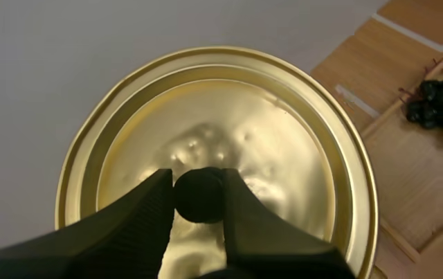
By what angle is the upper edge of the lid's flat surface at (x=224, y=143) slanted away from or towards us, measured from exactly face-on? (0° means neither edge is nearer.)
3° away
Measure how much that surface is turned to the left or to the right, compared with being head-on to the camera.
7° left
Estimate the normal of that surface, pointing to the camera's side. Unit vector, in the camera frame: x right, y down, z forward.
(-0.13, -0.07, -0.99)
